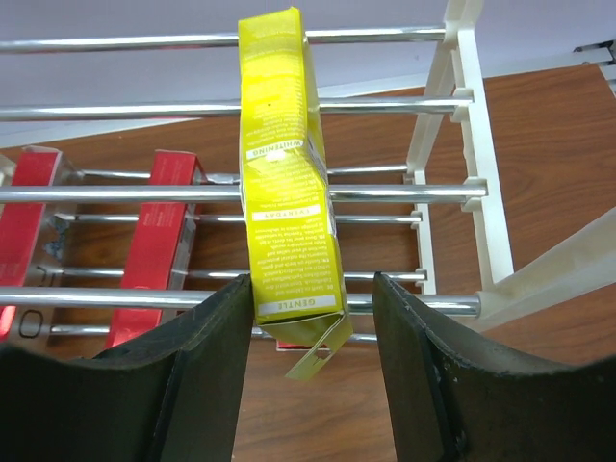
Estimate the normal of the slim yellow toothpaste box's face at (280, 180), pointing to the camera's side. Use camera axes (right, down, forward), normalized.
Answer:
[-0.09, -0.38, -0.92]
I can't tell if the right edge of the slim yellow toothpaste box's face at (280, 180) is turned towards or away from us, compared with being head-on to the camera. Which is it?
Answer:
Towards.
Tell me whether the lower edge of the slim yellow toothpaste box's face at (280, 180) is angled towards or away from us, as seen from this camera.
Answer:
Towards.
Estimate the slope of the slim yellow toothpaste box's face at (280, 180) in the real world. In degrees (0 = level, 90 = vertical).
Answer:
2°.
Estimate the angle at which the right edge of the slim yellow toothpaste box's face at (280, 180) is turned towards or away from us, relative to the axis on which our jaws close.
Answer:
Towards by 4°.
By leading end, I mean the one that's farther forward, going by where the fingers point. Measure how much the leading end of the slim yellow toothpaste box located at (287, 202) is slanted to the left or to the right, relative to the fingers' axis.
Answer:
Left by 7°.
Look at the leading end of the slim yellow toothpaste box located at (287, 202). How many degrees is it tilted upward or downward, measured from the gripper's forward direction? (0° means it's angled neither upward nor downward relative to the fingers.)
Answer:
Up by 19°.
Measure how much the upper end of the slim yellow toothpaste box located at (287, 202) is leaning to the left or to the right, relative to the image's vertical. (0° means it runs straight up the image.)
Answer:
Left by 6°.
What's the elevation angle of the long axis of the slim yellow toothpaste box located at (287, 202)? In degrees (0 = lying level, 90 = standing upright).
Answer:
2°.
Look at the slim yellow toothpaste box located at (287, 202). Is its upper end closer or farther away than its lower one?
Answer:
Farther away.
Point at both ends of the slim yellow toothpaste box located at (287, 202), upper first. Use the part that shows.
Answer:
(268, 9) and (305, 378)
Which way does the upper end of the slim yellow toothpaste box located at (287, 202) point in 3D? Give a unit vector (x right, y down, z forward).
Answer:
[-0.11, -0.92, 0.37]
